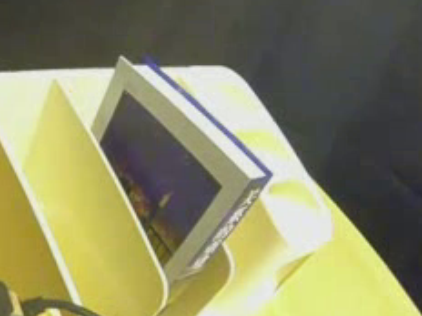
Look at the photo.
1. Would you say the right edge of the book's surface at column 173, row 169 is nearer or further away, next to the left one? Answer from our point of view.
Nearer.
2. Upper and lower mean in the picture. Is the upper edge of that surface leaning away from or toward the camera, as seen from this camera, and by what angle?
7° toward.
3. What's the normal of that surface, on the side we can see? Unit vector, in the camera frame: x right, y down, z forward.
(-0.67, 0.07, -0.74)
